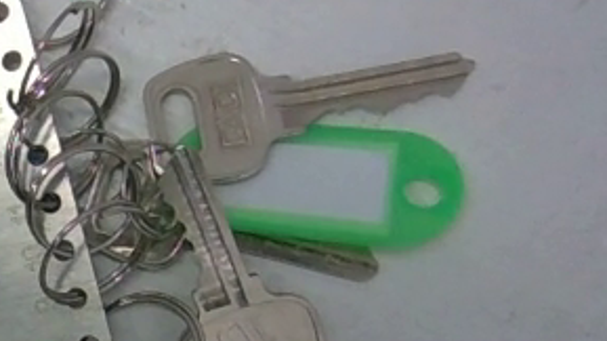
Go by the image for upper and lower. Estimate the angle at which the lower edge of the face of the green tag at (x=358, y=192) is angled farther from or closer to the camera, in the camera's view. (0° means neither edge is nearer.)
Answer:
4 degrees closer
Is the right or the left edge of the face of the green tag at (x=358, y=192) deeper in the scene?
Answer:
right
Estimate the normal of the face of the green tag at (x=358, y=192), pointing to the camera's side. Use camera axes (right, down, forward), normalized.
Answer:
x=0.19, y=-0.09, z=-0.98
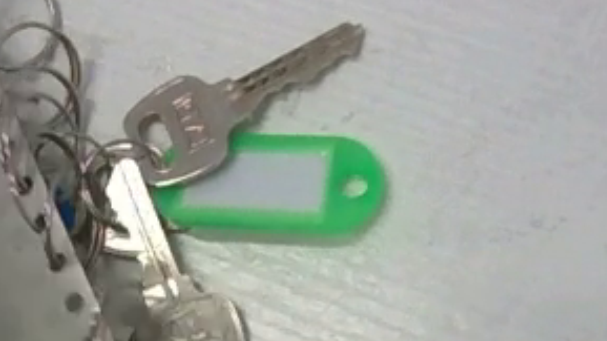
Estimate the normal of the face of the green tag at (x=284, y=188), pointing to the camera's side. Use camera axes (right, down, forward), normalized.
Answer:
x=-0.15, y=-0.33, z=-0.93
